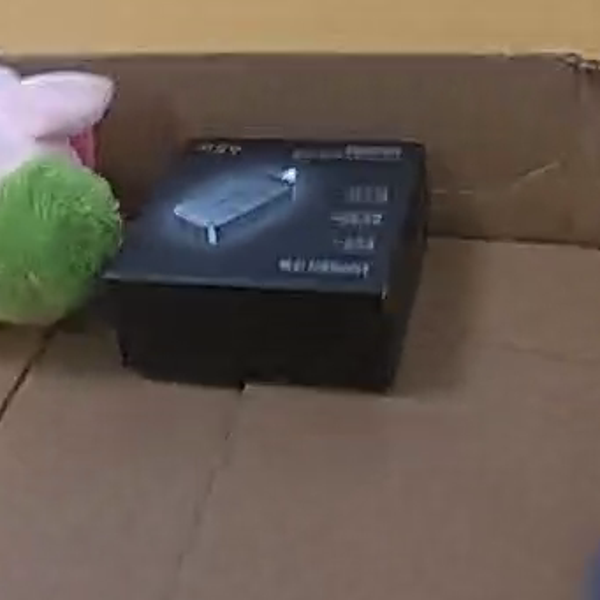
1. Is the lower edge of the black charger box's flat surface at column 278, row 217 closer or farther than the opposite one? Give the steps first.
Normal (right, down, forward): [-0.11, -0.78, -0.62]
Result: Closer.
